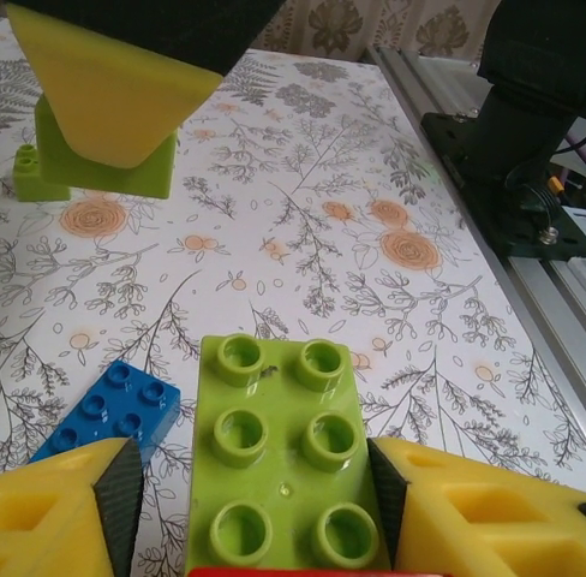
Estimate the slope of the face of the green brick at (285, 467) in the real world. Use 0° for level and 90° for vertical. 2 deg.
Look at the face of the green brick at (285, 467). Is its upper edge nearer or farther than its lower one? Farther.
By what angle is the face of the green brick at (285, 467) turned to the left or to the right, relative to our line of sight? 13 deg right.
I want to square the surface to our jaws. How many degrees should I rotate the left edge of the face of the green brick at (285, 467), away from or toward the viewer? Turn it 9 deg away from the viewer.
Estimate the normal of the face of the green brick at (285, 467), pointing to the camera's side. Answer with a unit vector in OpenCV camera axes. (0.21, -0.68, -0.70)
